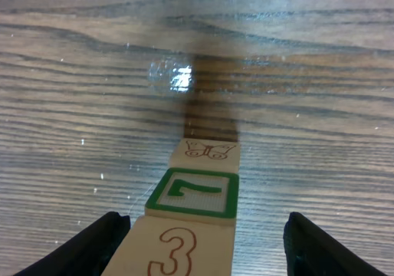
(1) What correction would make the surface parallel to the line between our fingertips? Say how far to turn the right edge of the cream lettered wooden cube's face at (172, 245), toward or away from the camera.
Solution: turn it toward the camera by 1 deg
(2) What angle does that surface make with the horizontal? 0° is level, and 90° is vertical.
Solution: 83 deg
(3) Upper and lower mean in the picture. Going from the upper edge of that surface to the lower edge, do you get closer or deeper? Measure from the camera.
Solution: closer
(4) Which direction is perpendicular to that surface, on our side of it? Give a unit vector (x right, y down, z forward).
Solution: x=0.03, y=-0.89, z=-0.45
